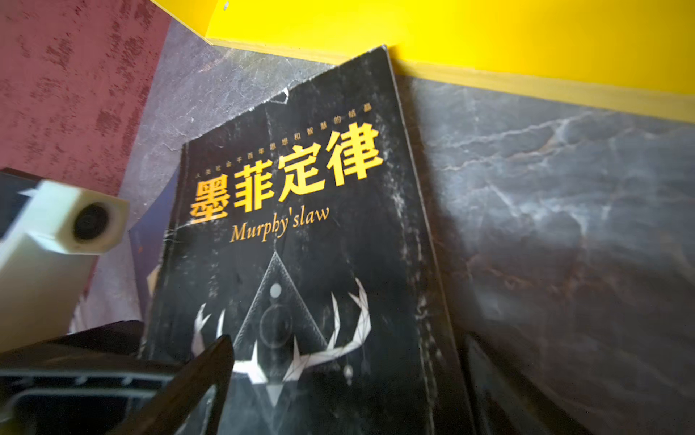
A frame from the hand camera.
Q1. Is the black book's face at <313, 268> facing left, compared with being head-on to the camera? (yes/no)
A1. Yes

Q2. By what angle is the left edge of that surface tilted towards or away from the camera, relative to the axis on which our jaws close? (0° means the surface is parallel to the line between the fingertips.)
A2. 28° away from the camera

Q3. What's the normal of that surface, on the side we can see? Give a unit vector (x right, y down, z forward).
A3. (-0.45, -0.26, -0.85)

